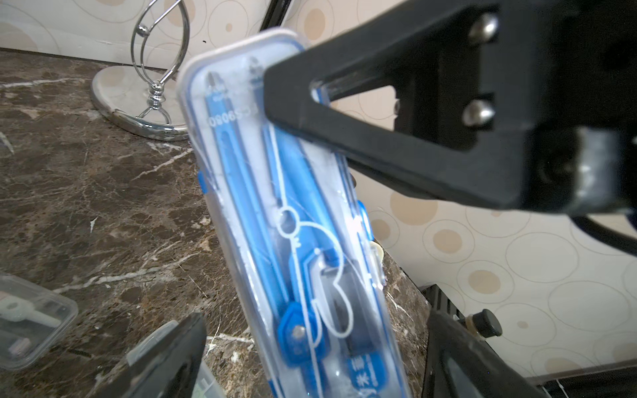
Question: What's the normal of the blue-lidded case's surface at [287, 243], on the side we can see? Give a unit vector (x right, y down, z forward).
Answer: (0.13, 0.01, -0.99)

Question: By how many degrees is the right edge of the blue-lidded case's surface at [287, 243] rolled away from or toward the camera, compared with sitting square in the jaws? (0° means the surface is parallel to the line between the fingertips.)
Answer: 7° away

